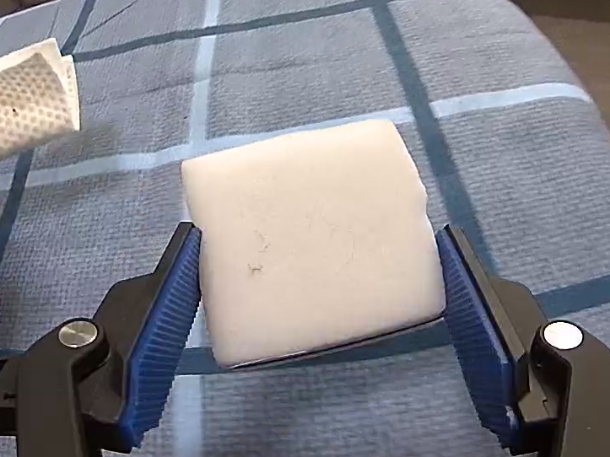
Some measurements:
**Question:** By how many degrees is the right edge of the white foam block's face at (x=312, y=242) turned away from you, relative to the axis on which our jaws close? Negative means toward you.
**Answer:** -4

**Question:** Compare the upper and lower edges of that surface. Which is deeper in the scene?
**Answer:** Upper

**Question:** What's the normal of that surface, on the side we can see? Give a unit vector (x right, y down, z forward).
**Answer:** x=-0.08, y=-0.30, z=-0.95

